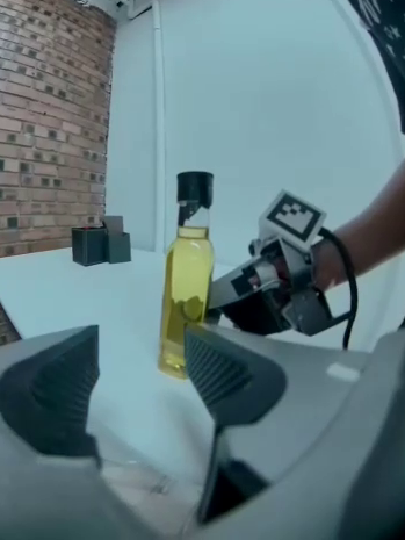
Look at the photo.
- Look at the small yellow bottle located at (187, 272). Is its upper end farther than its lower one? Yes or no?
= No.
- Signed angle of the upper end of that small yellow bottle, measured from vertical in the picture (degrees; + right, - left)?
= 9
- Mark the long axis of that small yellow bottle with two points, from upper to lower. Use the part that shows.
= (198, 172) and (166, 375)
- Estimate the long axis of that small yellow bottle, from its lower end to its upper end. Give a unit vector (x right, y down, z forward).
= [0.16, -0.95, -0.27]
